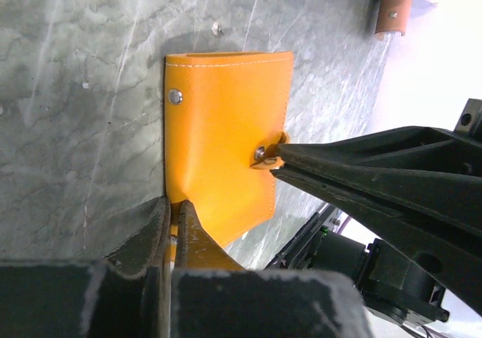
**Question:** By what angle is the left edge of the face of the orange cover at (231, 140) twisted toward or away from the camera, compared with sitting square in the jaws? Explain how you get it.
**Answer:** Normal (right, down, forward): [0.72, 0.36, -0.59]
Line between the fingertips: [0.99, 0.01, 0.16]
Result: 39° toward.

